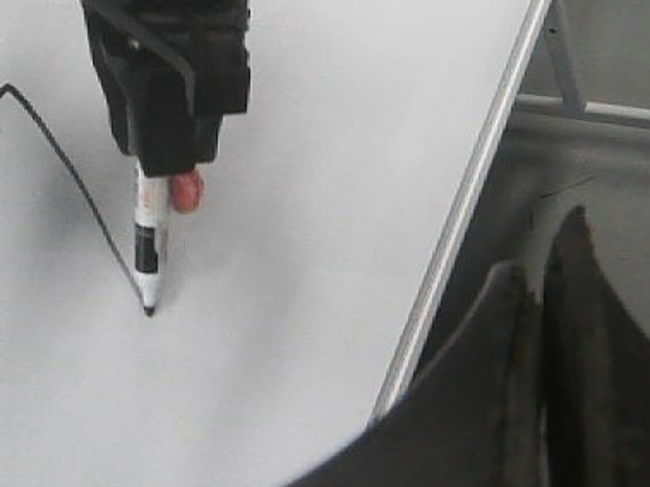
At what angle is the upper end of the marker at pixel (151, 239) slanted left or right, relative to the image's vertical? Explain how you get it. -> Ends: upper (155, 163); lower (147, 316)
Result: 3° right.
